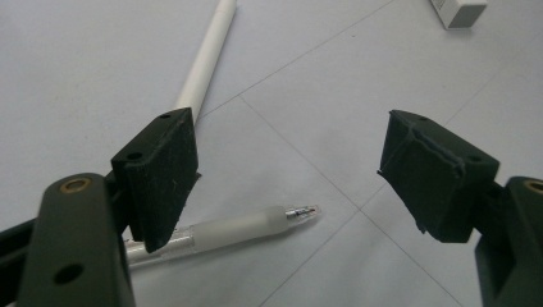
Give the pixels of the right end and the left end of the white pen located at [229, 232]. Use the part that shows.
[319, 207] and [128, 259]

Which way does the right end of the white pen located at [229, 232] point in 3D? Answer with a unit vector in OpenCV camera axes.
(0.97, -0.23, 0.12)

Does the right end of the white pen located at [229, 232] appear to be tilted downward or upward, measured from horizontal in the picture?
up

